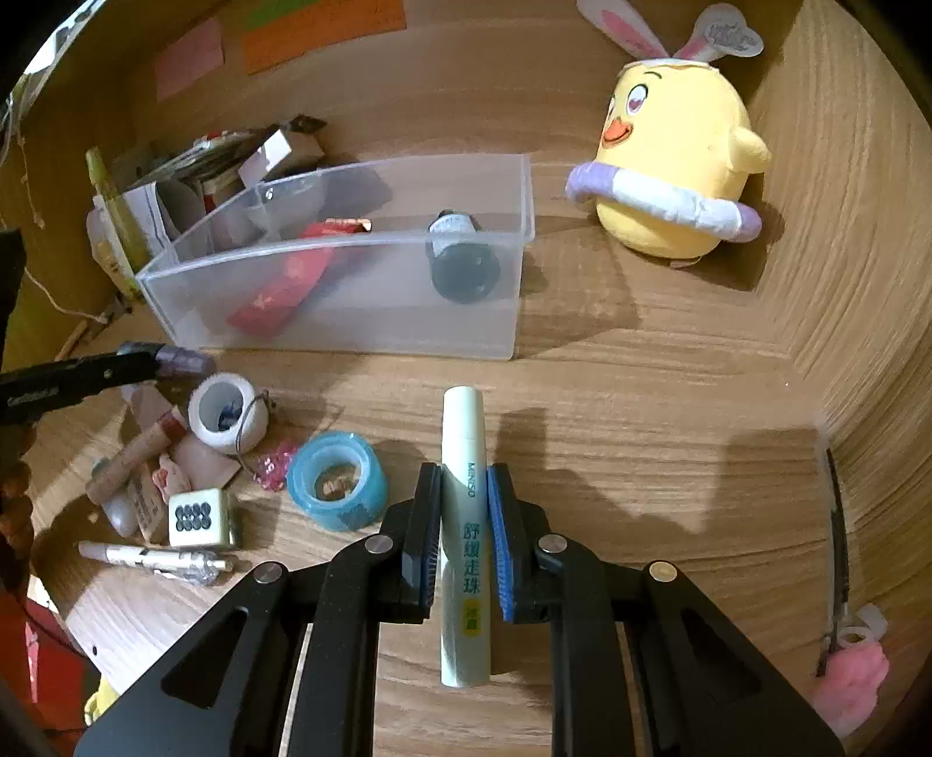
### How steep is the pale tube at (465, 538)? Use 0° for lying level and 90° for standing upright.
17 degrees.

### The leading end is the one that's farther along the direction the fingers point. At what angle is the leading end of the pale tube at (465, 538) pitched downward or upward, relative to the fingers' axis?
Upward by 50 degrees.

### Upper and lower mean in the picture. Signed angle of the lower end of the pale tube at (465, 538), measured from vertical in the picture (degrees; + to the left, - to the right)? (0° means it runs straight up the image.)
-1

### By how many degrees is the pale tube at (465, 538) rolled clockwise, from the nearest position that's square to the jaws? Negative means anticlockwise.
-1

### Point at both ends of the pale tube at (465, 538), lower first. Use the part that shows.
(468, 687) and (461, 386)

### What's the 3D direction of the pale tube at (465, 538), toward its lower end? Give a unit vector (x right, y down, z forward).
[0.03, 0.90, -0.44]

